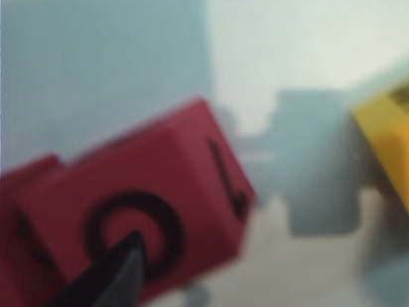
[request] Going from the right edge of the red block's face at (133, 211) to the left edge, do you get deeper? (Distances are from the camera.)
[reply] Yes
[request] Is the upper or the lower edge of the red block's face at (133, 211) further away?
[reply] Lower
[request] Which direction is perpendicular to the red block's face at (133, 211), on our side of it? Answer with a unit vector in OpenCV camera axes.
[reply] x=-0.20, y=0.26, z=-0.95
